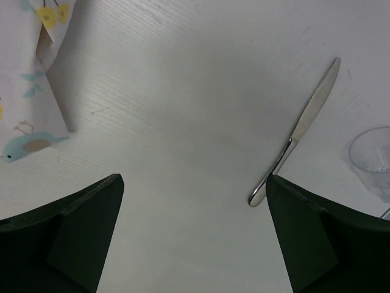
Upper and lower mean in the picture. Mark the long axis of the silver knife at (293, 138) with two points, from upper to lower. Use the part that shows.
(344, 59) and (249, 205)
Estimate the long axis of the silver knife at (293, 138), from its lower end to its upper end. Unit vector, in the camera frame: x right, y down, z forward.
x=0.42, y=-0.85, z=-0.32
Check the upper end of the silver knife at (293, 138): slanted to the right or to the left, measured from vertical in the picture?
right
